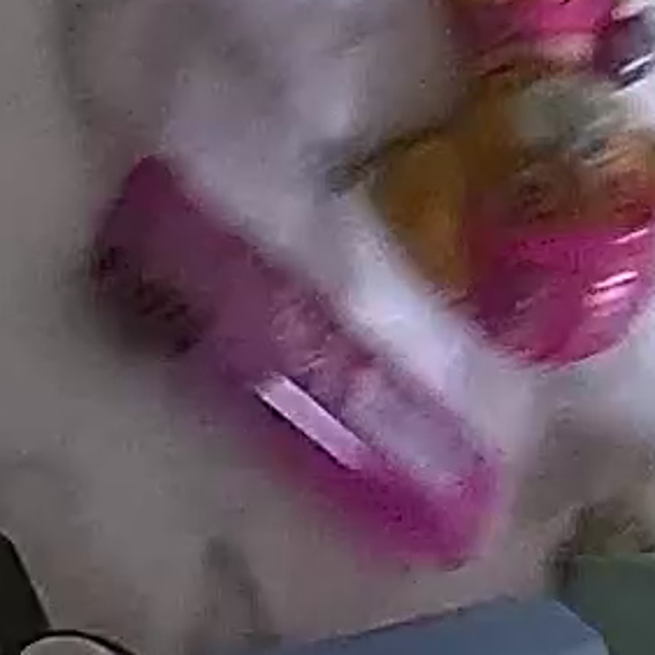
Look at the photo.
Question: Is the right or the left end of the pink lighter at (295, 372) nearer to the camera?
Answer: Left.

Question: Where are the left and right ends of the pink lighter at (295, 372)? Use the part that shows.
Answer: (104, 204) and (480, 542)

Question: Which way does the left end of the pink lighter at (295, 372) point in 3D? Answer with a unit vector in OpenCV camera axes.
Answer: x=-0.60, y=-0.54, z=-0.60

